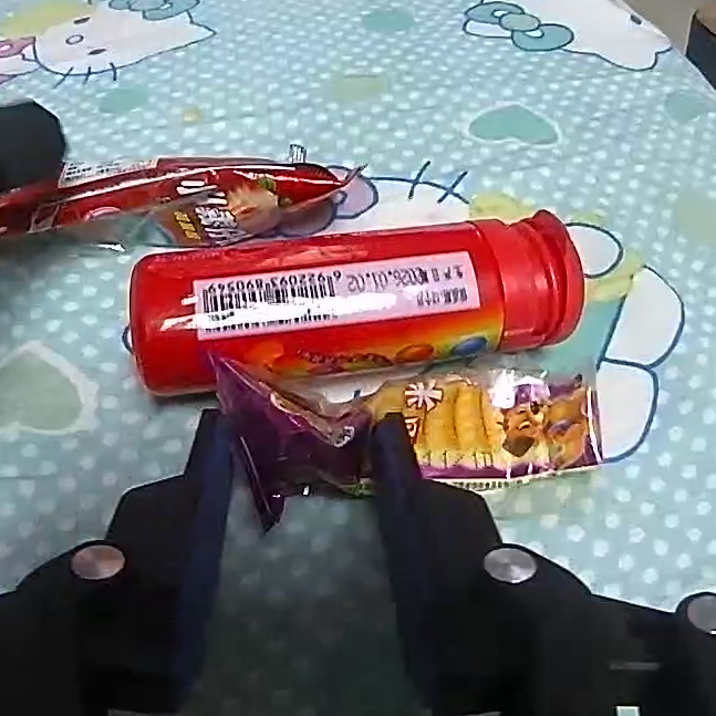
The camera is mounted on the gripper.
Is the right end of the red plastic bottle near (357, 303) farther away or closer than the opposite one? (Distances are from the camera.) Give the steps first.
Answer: Ends: right (583, 278); left (129, 324)
Axis, left to right (right, down, forward): (0.98, -0.11, 0.16)
Result: Farther away.
